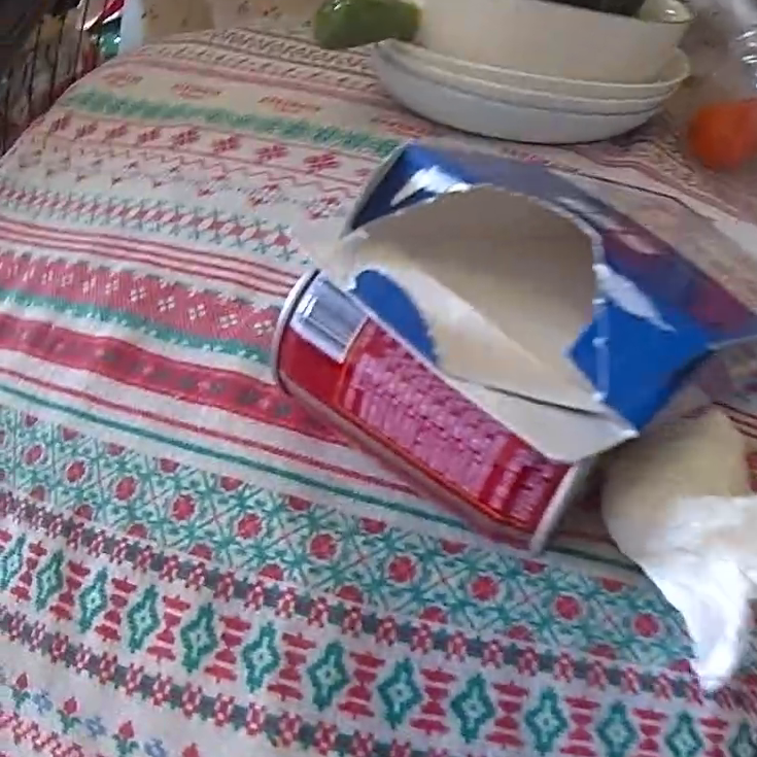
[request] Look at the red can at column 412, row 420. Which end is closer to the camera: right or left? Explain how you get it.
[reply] Ends: left column 276, row 310; right column 554, row 527
Axis, right to left (right, down, forward): (-0.73, -0.55, 0.39)
Result: The right end
